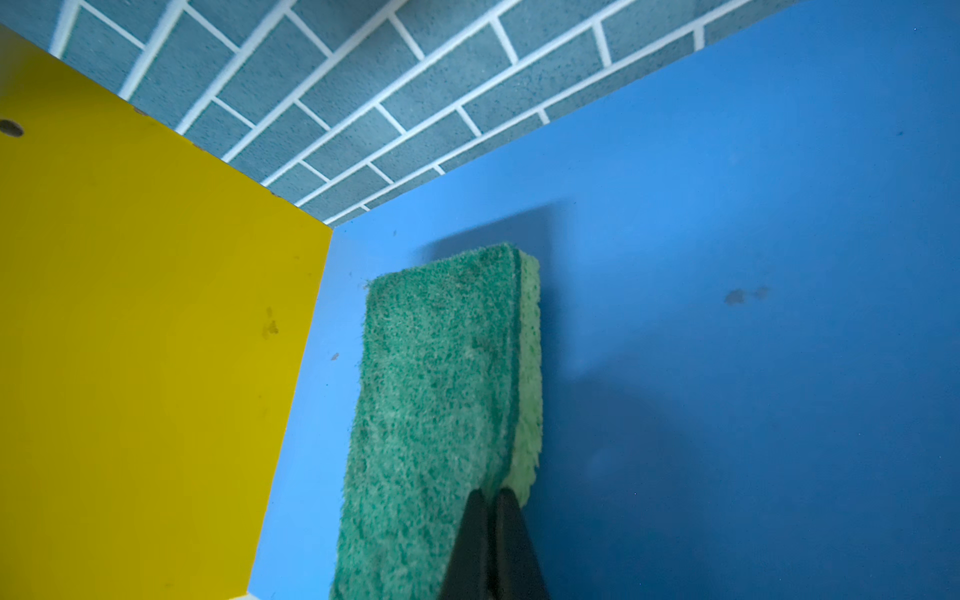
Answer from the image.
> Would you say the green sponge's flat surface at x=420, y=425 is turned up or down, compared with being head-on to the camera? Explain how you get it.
Normal (right, down, forward): (-0.55, -0.37, -0.75)
Result: up
